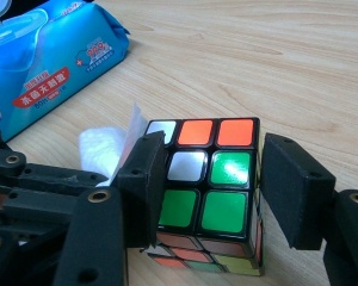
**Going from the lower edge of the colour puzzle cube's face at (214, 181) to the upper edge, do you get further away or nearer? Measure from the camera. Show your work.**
Normal (right, down, forward): [-0.26, -0.59, -0.77]
Result: Further away

